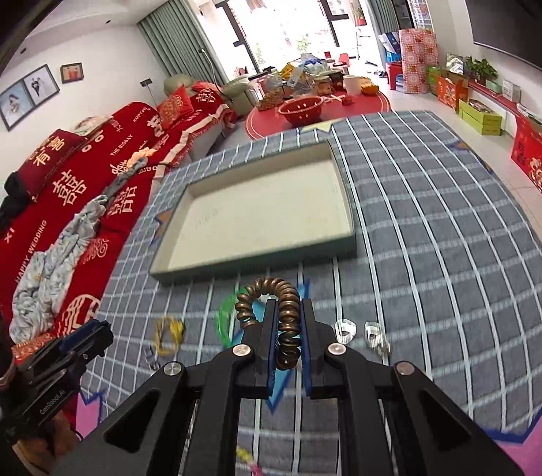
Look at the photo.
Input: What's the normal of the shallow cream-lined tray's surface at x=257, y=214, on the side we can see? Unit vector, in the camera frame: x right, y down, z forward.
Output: [-0.36, -0.61, -0.71]
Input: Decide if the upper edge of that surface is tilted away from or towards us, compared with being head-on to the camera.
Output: away
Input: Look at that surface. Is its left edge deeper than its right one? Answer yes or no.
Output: yes
